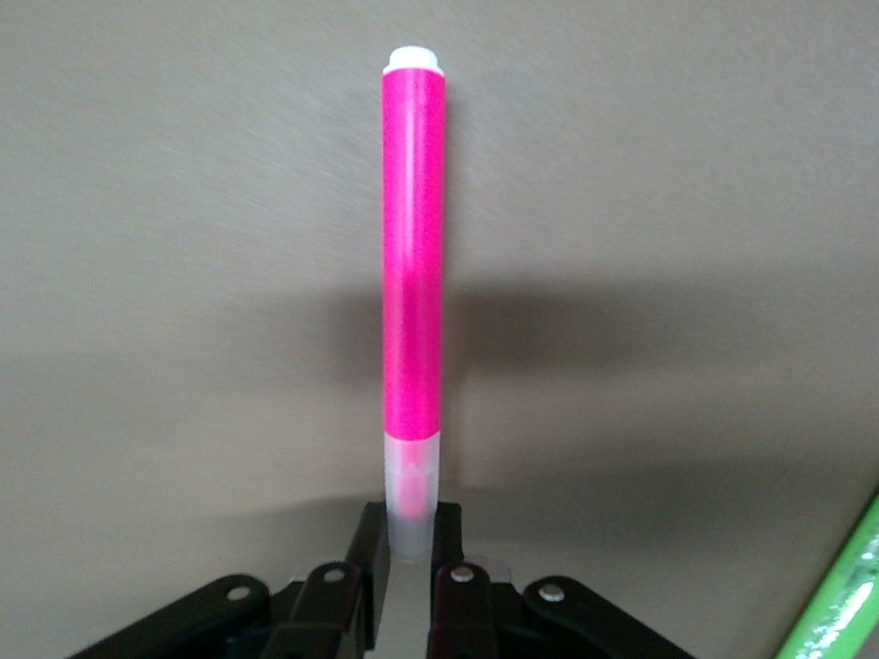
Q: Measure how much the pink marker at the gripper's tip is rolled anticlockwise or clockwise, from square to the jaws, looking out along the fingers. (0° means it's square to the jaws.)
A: 3° clockwise.
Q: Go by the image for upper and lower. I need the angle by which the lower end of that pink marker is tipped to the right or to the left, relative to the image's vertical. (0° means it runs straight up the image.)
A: 1° to the left.
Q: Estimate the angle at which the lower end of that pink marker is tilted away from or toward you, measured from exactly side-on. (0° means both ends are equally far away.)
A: 17° away from me.
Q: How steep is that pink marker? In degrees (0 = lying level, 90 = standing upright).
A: 4°.
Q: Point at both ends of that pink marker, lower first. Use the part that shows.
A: (408, 559) and (416, 47)
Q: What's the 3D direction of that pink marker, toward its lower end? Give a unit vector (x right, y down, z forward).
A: (-0.03, 0.96, 0.28)
